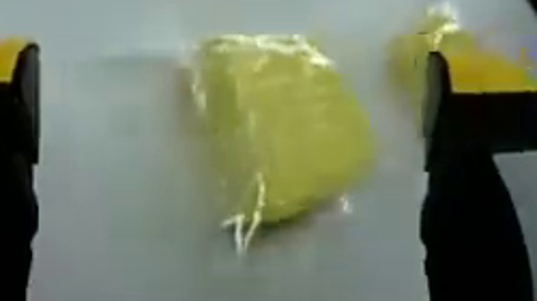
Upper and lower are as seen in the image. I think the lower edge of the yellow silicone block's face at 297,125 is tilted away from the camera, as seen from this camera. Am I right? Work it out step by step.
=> Normal (right, down, forward): x=0.64, y=-0.22, z=-0.74
Result: Nope
